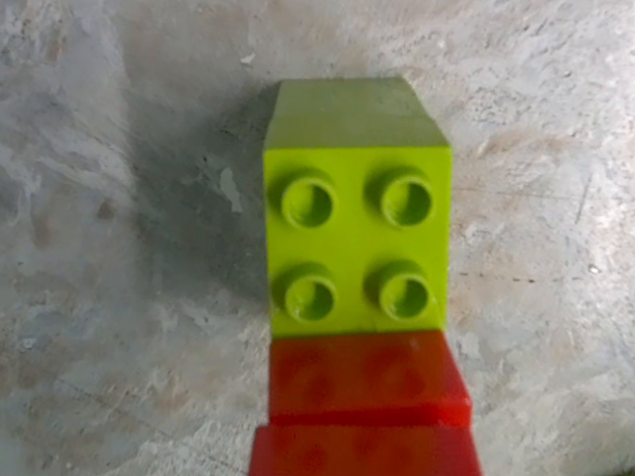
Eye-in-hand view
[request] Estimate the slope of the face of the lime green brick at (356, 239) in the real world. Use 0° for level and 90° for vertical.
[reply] 9°
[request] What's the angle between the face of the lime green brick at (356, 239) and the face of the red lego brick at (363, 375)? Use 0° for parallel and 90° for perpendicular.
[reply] 81°
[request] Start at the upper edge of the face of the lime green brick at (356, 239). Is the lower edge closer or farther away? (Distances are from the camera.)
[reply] farther away
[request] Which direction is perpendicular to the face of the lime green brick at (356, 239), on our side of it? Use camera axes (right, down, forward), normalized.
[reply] (-0.02, 0.28, -0.96)
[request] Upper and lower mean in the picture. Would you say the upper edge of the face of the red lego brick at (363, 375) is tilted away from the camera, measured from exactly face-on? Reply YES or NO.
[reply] YES
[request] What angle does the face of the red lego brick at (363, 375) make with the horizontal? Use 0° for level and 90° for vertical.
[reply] 90°
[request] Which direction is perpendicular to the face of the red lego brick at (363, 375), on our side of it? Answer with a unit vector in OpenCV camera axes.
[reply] (-0.04, -0.91, -0.42)
